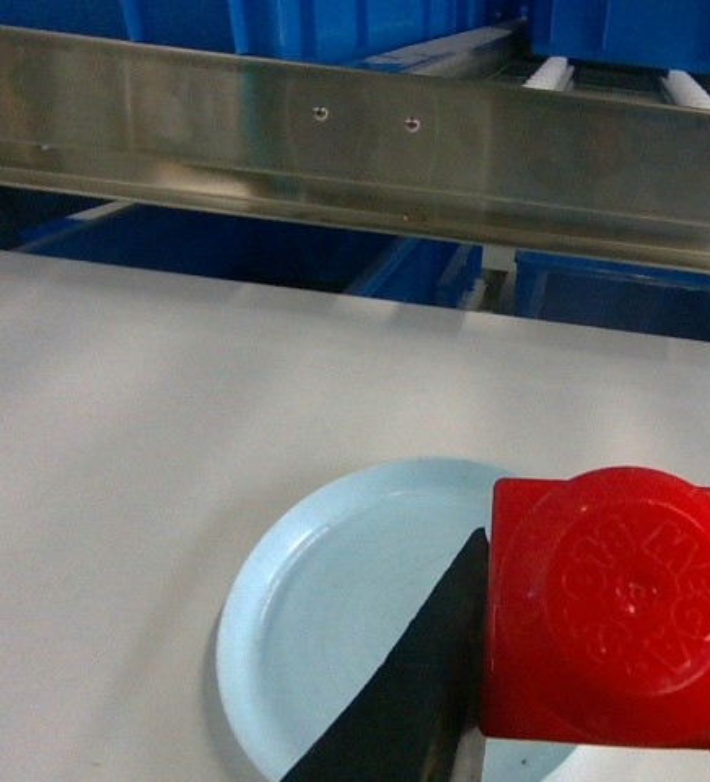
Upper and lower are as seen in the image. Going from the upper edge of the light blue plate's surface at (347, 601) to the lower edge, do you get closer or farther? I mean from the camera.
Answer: closer
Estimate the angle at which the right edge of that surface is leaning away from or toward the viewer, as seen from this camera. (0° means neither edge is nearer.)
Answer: toward by 8°
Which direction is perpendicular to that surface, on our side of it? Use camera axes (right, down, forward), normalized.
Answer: [-0.09, -0.73, -0.67]
